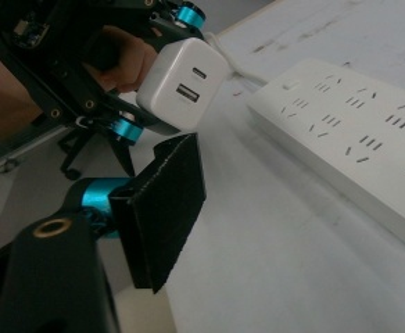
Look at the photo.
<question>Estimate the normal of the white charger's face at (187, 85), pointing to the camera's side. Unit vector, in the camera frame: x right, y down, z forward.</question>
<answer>x=0.25, y=0.19, z=-0.95</answer>
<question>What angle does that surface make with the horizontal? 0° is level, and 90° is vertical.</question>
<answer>74 degrees</answer>
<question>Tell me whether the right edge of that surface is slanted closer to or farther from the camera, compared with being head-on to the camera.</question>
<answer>farther</answer>
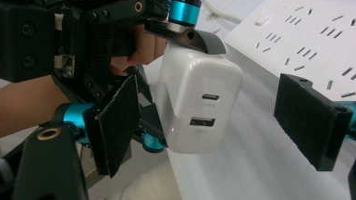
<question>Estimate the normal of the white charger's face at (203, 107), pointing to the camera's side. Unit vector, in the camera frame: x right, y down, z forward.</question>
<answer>x=0.13, y=0.40, z=-0.91</answer>
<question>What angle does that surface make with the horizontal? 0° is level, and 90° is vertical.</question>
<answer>76 degrees</answer>
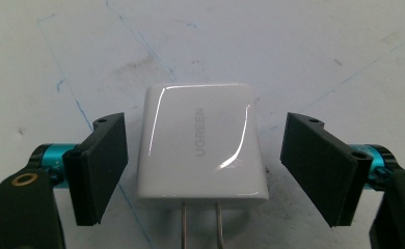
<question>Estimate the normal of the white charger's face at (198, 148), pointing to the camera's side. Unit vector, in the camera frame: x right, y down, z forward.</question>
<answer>x=0.04, y=-0.46, z=-0.89</answer>
